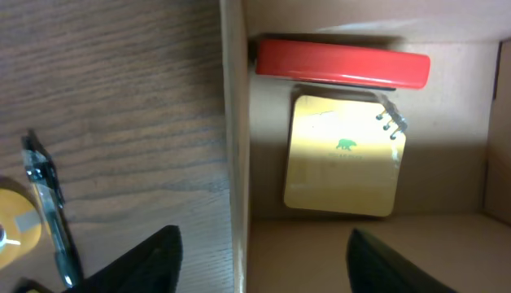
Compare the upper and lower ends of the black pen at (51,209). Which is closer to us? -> Upper.
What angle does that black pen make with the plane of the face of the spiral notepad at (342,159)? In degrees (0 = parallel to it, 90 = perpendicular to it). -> 2 degrees.
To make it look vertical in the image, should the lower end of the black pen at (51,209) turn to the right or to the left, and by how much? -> Turn it 16 degrees left.
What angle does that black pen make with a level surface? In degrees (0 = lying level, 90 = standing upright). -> 0 degrees.
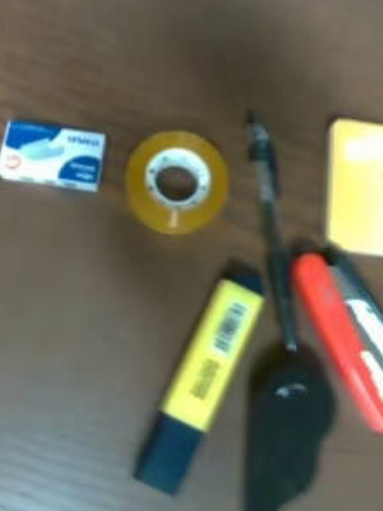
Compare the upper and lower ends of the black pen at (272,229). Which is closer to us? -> Lower.
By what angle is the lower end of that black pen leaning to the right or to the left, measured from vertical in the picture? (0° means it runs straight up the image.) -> 8 degrees right.
